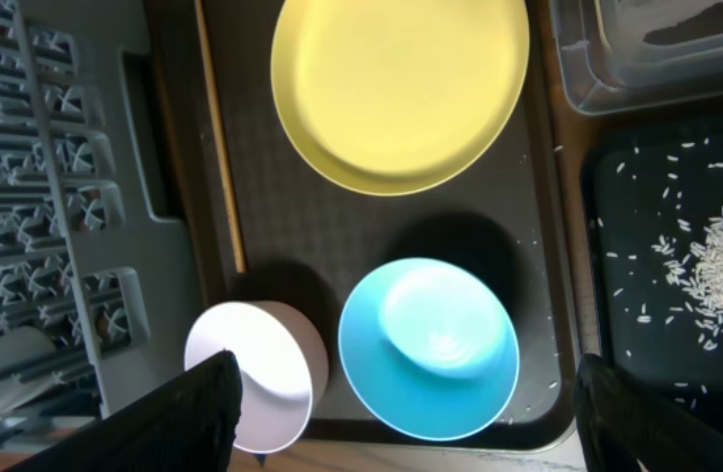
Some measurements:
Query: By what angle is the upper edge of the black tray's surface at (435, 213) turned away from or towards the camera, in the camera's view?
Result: Towards by 3°.
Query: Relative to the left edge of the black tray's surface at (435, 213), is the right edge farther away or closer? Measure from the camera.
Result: Closer.
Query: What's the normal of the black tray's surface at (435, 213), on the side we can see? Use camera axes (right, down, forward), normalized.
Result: (-0.42, 0.11, -0.90)
